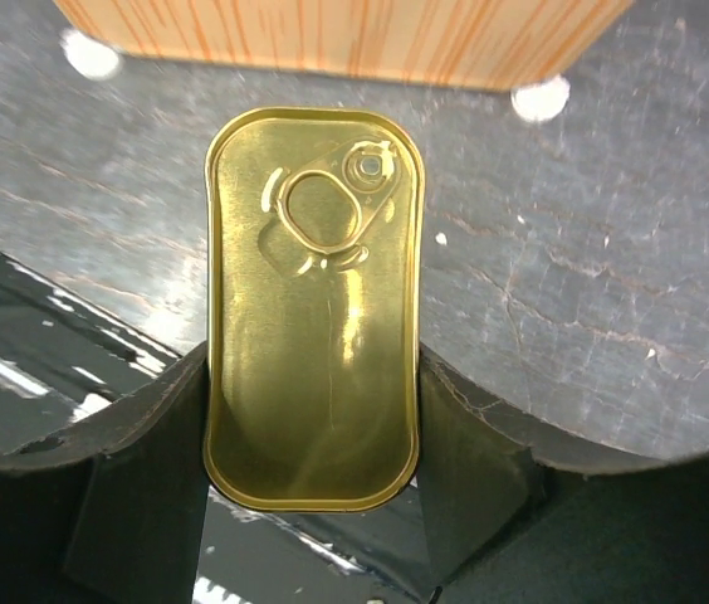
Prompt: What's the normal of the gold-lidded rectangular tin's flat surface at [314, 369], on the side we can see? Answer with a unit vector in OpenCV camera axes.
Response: (0.08, -0.16, -0.98)

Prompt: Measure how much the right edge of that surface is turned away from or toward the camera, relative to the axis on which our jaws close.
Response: 0 degrees

